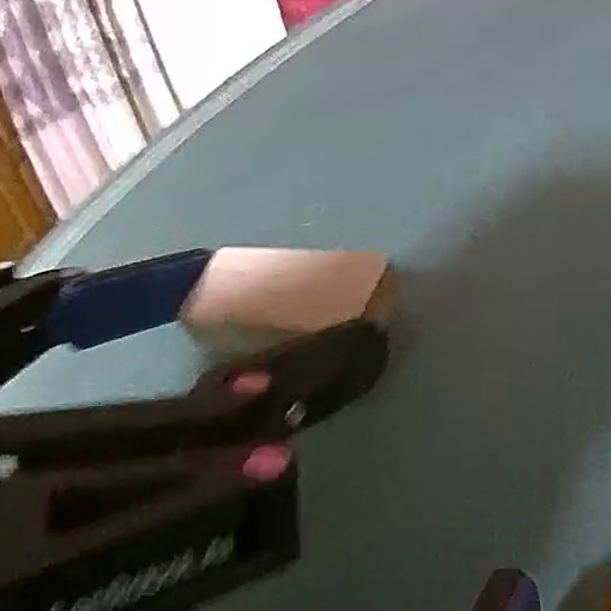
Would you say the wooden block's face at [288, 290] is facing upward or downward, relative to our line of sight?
up
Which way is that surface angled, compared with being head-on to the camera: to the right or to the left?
left
